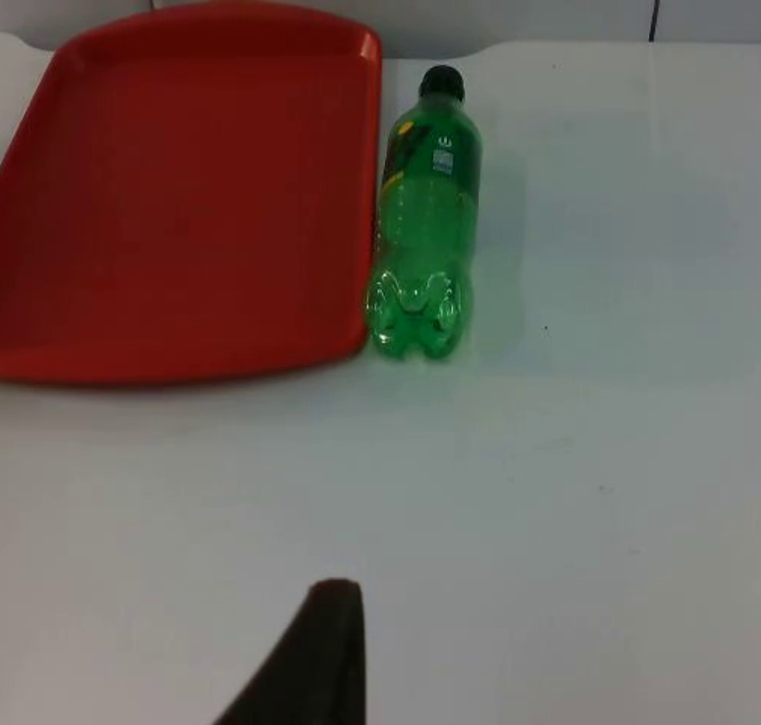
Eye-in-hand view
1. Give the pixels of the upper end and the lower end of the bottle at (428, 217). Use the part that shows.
(443, 65) and (413, 358)
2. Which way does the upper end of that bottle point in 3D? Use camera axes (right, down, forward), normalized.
x=0.10, y=-0.81, z=0.57
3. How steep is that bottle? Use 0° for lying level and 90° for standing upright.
6°
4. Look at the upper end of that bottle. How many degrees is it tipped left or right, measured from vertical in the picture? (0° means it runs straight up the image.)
right by 6°
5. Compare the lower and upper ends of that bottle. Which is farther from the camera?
the upper end
